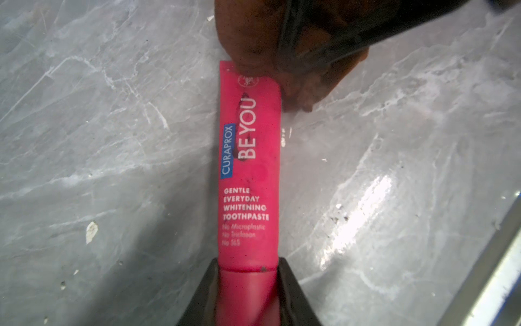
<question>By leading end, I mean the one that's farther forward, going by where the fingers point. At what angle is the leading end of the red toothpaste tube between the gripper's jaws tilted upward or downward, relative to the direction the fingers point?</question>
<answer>49° upward</answer>
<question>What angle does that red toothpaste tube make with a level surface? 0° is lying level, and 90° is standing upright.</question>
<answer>3°</answer>
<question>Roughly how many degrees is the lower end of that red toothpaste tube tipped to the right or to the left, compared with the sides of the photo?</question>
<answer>1° to the left</answer>
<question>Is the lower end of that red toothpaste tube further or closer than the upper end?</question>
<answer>Closer</answer>
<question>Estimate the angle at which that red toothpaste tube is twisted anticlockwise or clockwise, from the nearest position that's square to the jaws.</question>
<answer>2° clockwise</answer>
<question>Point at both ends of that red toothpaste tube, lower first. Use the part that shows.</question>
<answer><246, 325> and <252, 62></answer>
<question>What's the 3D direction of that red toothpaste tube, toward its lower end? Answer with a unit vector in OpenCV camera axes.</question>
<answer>x=-0.01, y=0.97, z=-0.25</answer>
